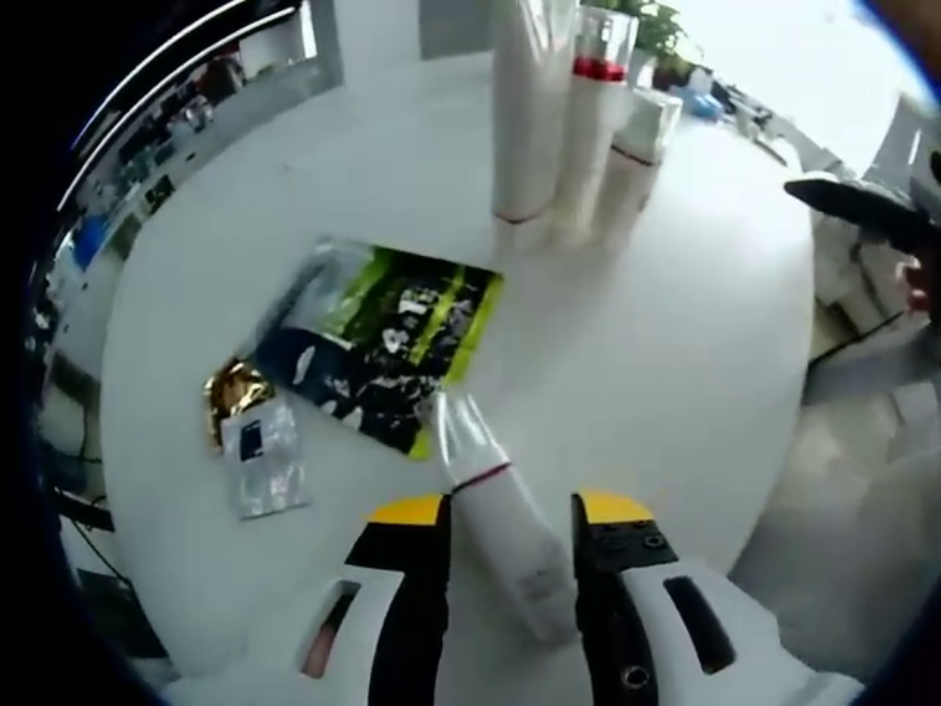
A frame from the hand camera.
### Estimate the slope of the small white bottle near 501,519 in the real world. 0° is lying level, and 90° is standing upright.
1°

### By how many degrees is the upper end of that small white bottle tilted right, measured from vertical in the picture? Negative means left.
-28

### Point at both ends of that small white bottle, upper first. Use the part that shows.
440,392 and 571,639

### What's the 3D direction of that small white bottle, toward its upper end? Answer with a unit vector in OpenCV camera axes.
[-0.41, -0.79, 0.45]

